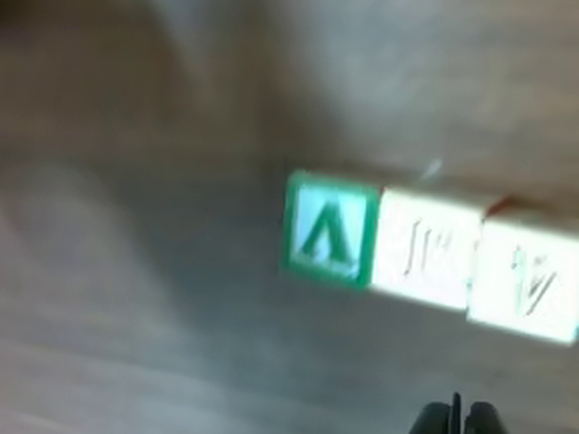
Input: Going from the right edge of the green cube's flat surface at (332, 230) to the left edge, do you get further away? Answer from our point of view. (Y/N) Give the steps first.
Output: Normal (right, down, forward): x=-0.53, y=0.16, z=-0.83
Result: Y
